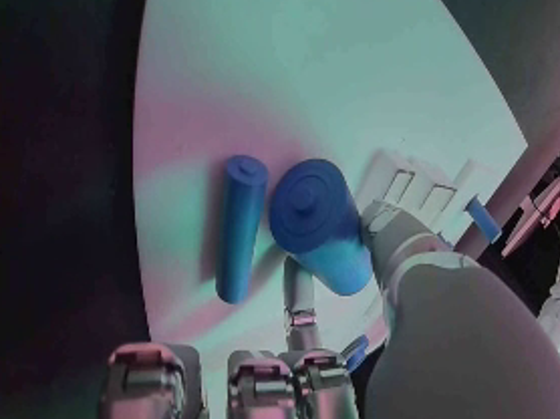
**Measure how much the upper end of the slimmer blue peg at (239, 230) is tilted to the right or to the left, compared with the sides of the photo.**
8° right.

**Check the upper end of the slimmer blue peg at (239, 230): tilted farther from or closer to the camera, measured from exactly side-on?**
Closer.

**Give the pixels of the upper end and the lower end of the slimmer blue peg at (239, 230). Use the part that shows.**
(251, 157) and (230, 303)

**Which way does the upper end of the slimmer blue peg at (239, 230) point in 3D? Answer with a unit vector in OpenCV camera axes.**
[0.24, -0.79, -0.56]

